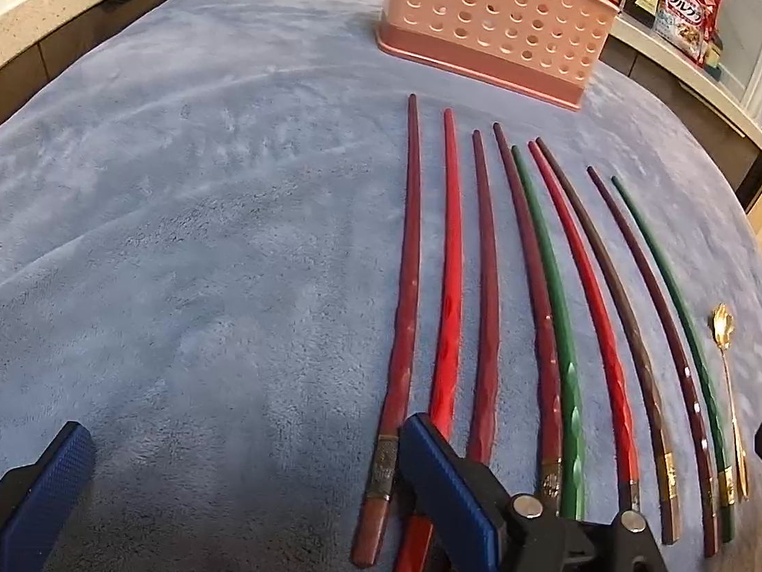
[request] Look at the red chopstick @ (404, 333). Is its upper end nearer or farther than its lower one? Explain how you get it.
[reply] Ends: upper (412, 95); lower (360, 567)
Axis, lower to upper (right, down, forward): [0.11, -0.79, 0.60]
Result: Farther
